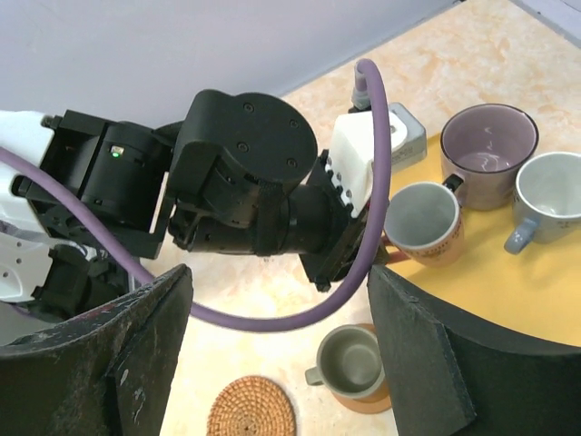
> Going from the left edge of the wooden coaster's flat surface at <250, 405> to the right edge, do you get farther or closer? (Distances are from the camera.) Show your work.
Normal (right, down, forward): [-0.35, -0.46, -0.82]
Result: closer
